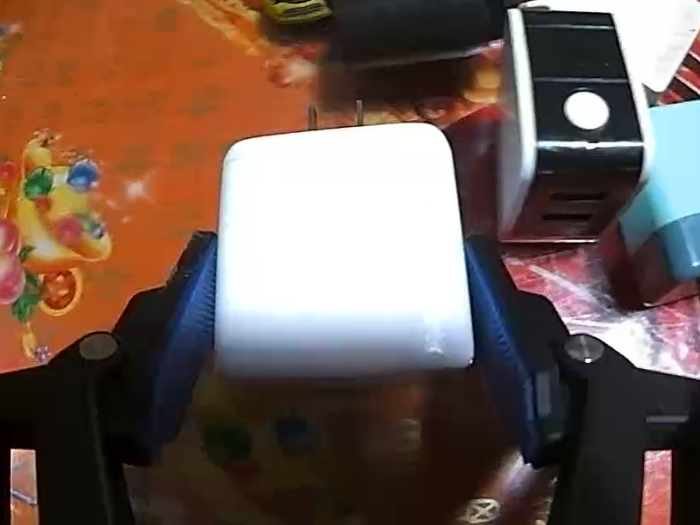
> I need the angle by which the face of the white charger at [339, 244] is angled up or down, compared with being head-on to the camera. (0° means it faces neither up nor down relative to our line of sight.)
25 degrees up
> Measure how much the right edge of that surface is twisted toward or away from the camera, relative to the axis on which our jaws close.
6 degrees toward
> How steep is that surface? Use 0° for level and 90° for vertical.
6 degrees
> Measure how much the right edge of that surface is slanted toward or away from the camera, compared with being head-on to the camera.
6 degrees toward
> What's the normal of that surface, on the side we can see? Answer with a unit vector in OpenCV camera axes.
x=-0.08, y=-0.39, z=-0.92
